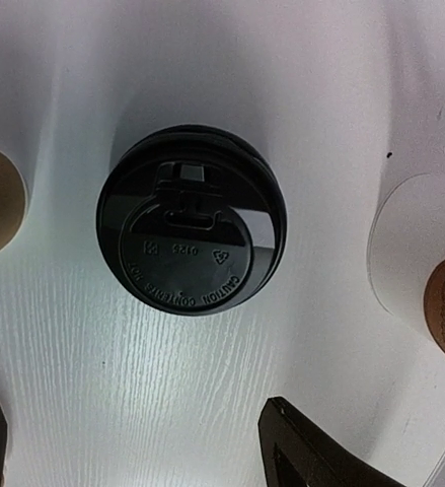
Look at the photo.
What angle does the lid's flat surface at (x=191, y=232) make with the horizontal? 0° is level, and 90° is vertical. 18°.
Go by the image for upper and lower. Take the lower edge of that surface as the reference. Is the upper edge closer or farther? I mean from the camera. Closer.
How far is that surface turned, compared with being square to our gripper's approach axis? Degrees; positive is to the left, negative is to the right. 14
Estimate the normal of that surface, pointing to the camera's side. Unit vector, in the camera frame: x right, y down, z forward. (0.00, 0.43, -0.90)
